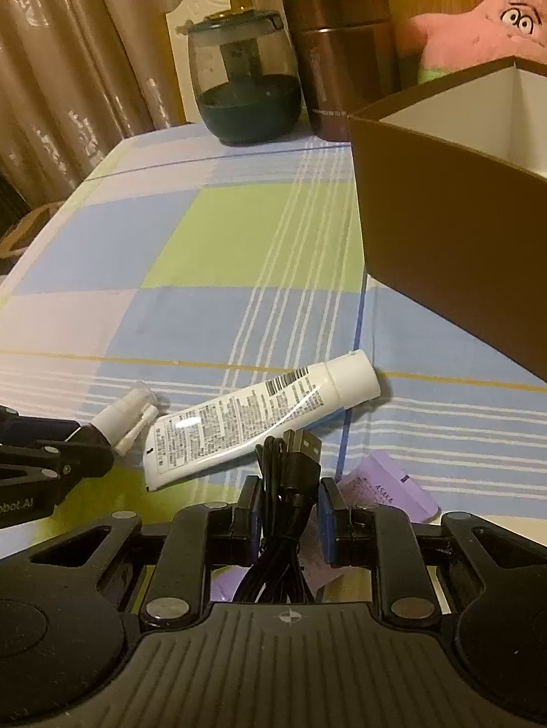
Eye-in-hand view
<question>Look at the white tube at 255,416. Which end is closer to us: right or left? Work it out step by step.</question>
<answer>Ends: left 136,462; right 373,369
Axis, right to left (right, down, forward): x=-0.90, y=0.38, z=0.22
Result: Right</answer>
